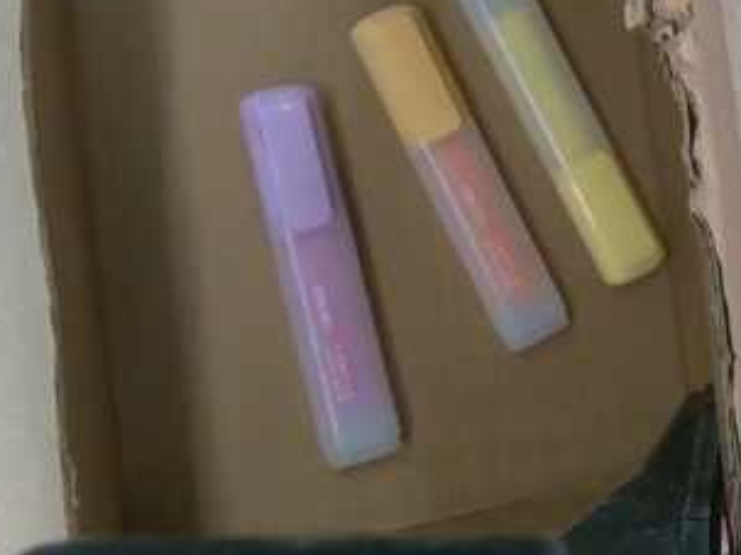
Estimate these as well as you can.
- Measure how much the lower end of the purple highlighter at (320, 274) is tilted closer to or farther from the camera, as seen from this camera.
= Farther by 3°
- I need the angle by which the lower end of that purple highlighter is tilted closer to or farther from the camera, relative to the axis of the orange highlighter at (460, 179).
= Farther by 3°
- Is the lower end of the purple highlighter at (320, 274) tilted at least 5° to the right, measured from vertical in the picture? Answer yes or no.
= Yes
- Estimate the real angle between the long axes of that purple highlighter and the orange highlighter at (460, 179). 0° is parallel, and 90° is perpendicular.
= 12°
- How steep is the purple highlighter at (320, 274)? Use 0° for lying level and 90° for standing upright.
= 3°
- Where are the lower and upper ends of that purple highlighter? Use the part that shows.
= (369, 460) and (271, 88)
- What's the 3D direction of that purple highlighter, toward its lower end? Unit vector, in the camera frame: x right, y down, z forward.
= [0.25, 0.97, 0.06]
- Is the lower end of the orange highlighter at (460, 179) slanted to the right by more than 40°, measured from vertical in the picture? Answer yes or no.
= No
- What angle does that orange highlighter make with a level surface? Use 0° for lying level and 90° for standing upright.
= 0°
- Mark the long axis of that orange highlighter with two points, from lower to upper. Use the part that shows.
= (539, 341) and (380, 11)
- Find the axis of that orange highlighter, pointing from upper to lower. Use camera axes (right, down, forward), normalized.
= [0.43, 0.90, 0.02]
